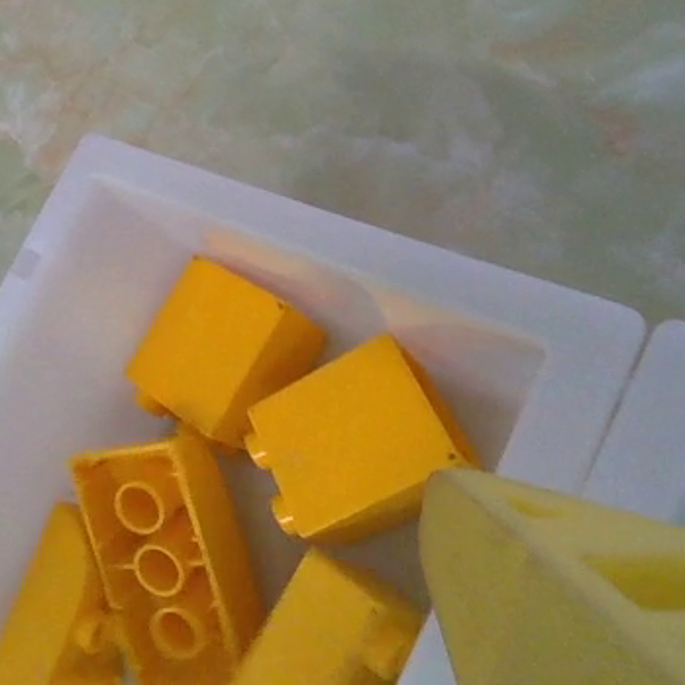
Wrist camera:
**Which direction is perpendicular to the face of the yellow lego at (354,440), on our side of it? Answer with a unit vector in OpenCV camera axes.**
(-0.31, -0.23, -0.92)

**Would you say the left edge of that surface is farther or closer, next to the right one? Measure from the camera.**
farther

